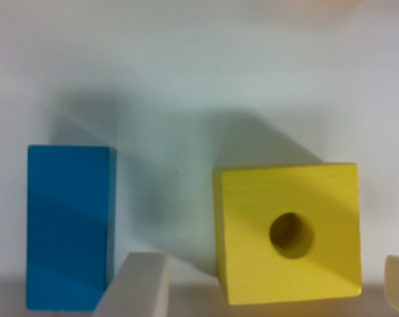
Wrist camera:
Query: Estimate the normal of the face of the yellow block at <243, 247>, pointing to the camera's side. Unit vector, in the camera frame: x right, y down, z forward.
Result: [0.06, 0.02, -1.00]
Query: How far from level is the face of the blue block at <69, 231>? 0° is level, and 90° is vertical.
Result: 1°.
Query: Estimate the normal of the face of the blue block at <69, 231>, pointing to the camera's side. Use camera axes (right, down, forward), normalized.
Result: [0.08, 0.03, -1.00]
